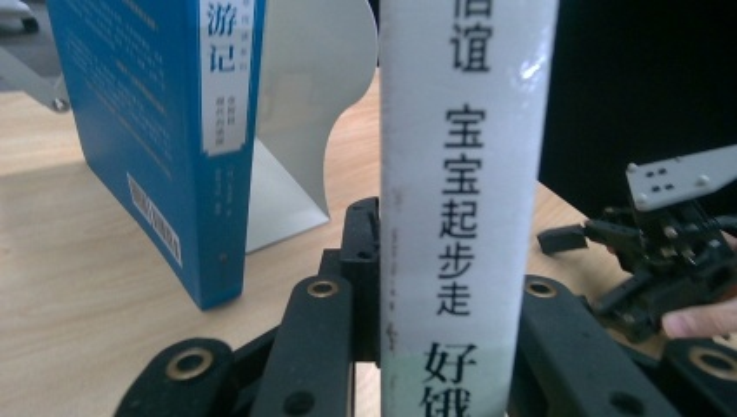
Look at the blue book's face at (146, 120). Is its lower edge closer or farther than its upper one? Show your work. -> Normal (right, down, forward): [-0.66, 0.35, -0.67]
Result: Farther
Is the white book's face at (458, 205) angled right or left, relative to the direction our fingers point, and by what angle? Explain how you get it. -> Normal (right, down, forward): [-0.07, 0.33, -0.94]
Fingers: [0.00, -0.30, 0.95]
Result: 4 deg left
